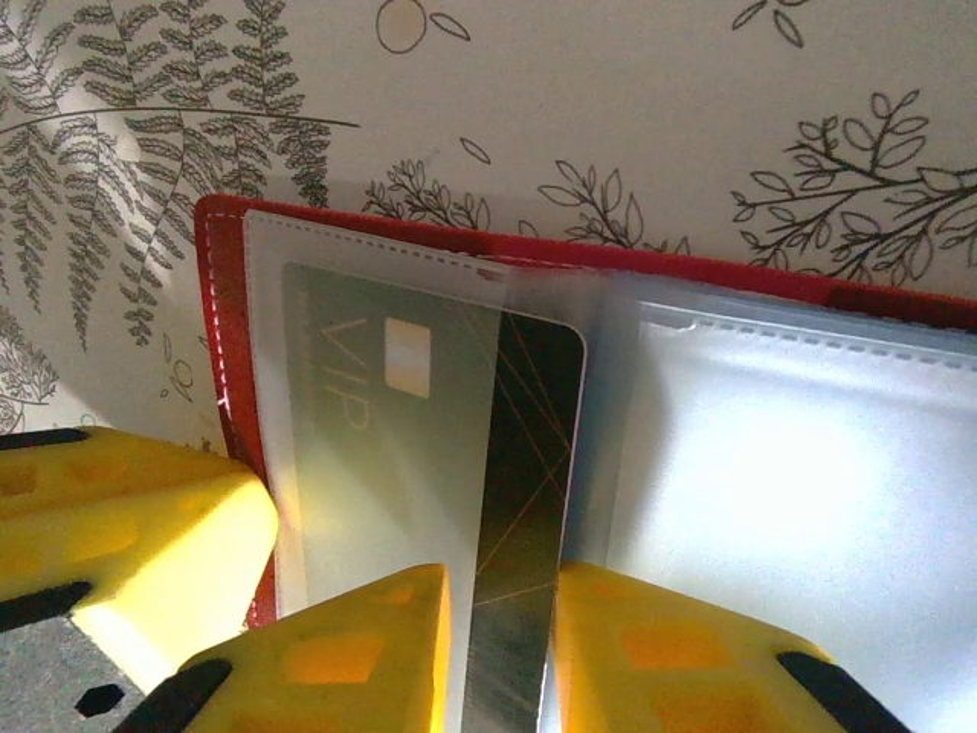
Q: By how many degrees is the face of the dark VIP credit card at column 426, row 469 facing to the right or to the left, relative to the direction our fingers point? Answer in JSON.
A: {"direction": "left", "degrees": 34}
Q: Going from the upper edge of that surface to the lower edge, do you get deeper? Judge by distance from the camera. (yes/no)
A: yes
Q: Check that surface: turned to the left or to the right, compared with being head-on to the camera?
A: left
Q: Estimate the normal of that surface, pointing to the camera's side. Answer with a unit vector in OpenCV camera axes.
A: [-0.55, 0.31, -0.77]
